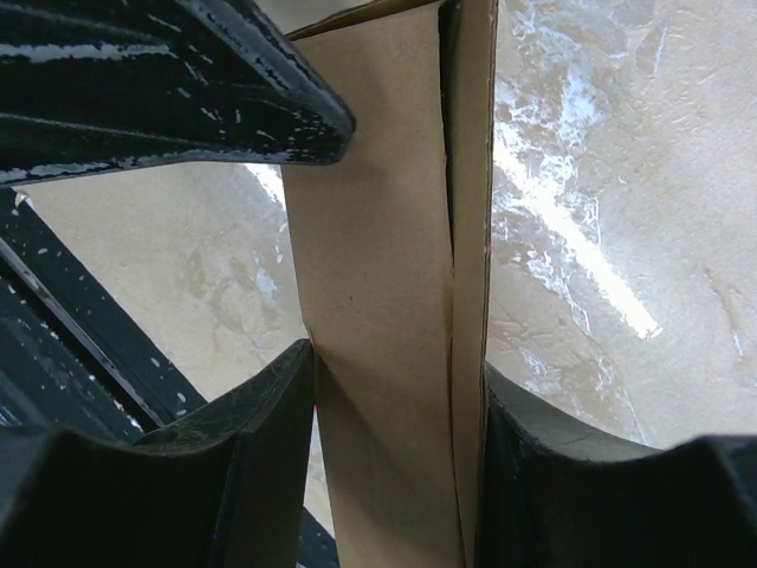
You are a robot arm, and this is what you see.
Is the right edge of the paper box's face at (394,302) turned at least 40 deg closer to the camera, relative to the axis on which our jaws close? No.
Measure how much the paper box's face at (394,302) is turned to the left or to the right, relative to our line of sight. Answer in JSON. {"direction": "left", "degrees": 24}
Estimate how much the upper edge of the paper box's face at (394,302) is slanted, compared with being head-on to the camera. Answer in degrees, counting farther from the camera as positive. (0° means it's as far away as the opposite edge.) -18
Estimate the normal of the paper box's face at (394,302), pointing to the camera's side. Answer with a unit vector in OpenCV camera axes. x=-0.42, y=0.25, z=-0.87
